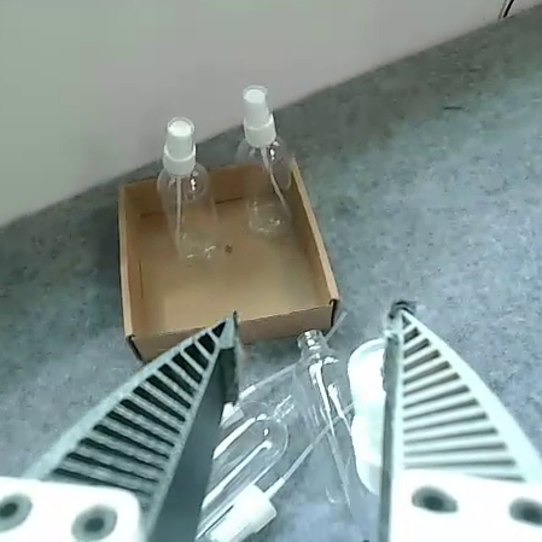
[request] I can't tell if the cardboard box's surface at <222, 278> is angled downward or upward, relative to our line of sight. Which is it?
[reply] Up.
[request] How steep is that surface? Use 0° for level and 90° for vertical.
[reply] 1°.
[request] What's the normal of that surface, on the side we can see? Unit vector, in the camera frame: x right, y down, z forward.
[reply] [-0.04, -0.52, -0.85]
